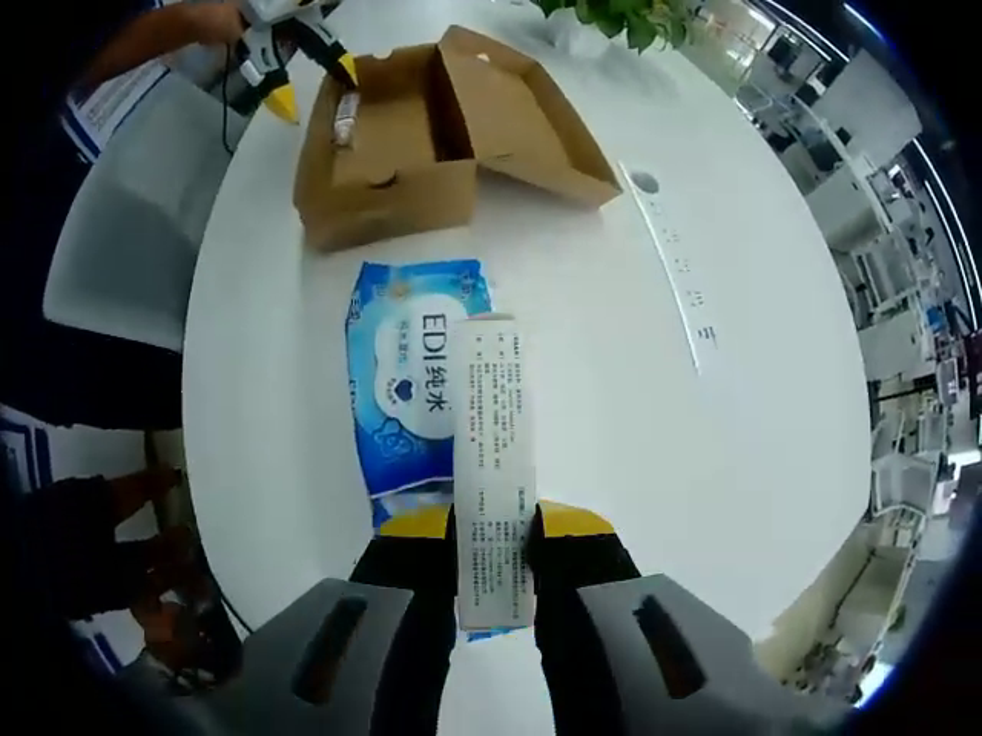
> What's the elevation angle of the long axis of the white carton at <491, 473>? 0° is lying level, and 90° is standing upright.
7°
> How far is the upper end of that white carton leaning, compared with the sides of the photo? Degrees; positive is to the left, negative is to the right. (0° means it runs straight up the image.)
2
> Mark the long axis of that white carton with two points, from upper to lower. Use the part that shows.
<486, 315> and <496, 629>
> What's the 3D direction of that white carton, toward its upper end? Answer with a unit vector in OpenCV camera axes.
(-0.03, -0.95, 0.31)
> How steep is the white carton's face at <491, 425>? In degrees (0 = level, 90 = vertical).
10°
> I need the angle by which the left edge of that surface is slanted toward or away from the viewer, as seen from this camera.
Away by 4°
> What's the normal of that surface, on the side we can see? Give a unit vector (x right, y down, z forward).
(-0.07, -0.28, -0.96)
